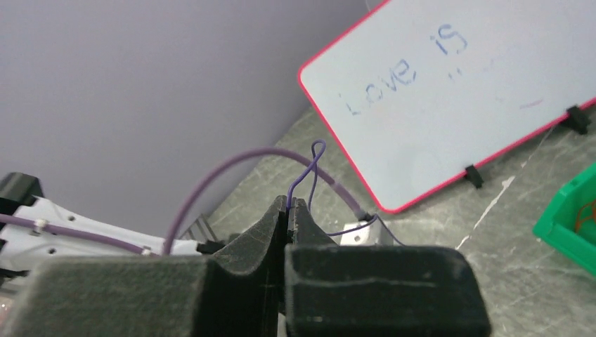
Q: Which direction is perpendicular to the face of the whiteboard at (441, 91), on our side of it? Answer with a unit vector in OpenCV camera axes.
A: (-0.33, 0.06, -0.94)
